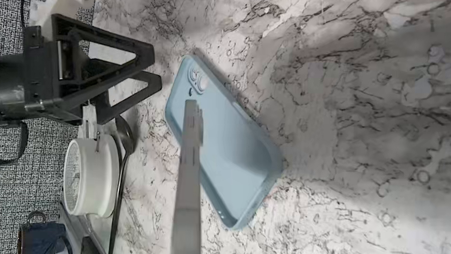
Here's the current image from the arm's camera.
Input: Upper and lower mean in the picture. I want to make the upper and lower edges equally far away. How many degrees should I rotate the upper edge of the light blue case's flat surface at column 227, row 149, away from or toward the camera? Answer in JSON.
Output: {"turn": "toward", "degrees": 2}
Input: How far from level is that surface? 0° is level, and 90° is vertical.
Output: 1 deg
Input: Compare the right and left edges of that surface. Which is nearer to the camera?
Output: right
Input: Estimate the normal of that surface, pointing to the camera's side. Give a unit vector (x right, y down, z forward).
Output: (-0.77, -0.06, -0.64)
